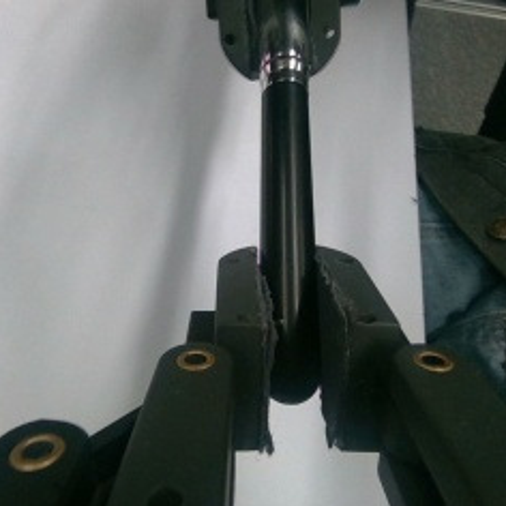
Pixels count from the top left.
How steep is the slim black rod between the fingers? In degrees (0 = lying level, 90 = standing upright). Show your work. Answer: Ends: lower (298, 402); upper (282, 82)
Axis, upper to lower (right, down, forward): (0.03, 0.97, -0.25)
Up: (0.07, -0.42, -0.91)
Result: 10°
